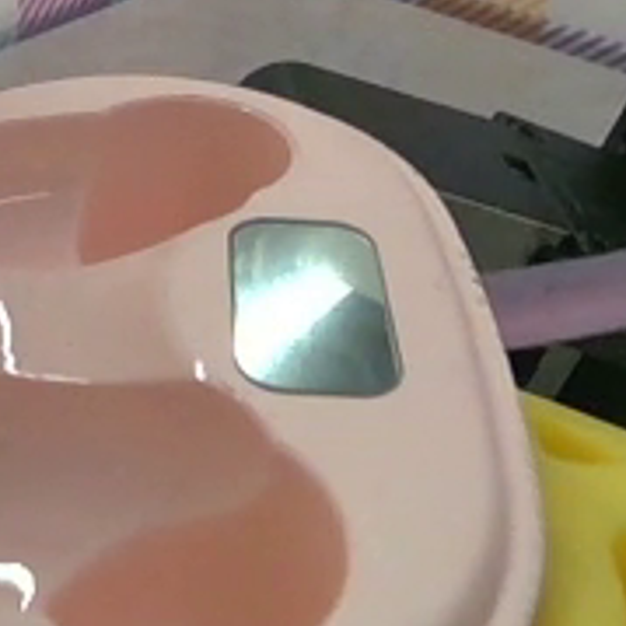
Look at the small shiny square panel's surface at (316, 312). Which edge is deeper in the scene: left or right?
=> Right
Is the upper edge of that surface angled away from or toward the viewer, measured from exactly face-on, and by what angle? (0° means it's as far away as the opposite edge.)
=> Away by 54°
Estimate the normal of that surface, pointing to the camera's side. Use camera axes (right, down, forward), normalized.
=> (0.14, -0.80, -0.59)
